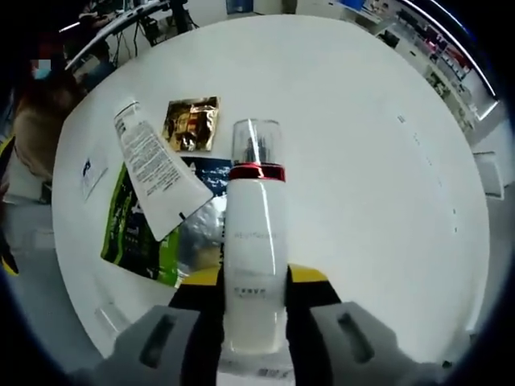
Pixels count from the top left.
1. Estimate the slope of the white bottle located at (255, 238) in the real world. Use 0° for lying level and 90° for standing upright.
1°
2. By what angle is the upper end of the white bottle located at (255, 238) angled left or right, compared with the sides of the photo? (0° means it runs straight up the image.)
0°
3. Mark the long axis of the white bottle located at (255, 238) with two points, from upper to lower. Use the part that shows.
(255, 120) and (255, 354)
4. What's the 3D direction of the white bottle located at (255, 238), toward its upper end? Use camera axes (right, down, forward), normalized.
[0.00, -0.97, 0.25]
